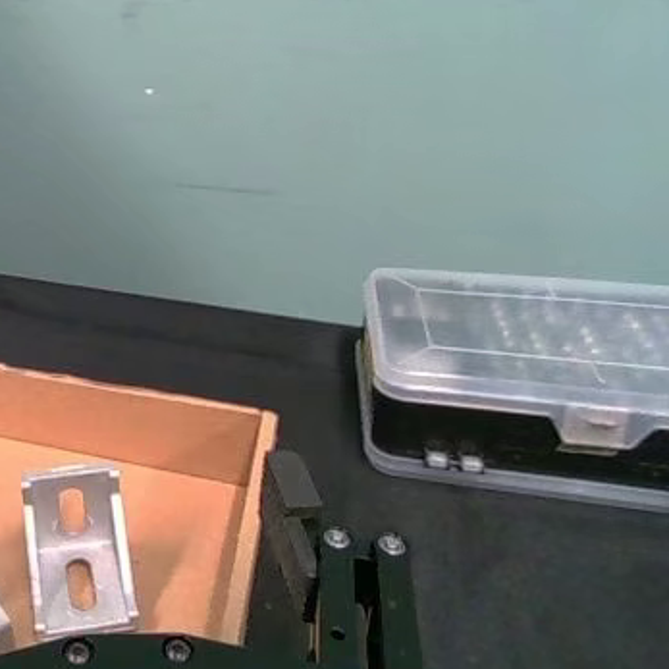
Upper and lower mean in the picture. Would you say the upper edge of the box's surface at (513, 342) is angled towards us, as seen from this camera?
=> no
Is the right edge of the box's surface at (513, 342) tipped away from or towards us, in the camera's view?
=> away
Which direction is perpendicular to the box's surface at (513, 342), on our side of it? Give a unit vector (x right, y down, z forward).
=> x=0.14, y=-0.79, z=-0.59
